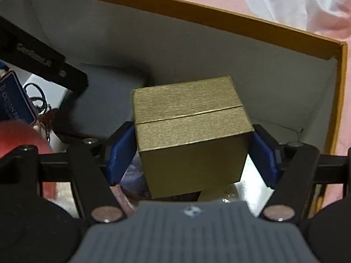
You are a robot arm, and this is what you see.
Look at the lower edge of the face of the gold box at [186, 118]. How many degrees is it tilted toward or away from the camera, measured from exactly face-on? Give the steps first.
Normal (right, down, forward): x=-0.07, y=-0.57, z=-0.82
Result: 37 degrees toward
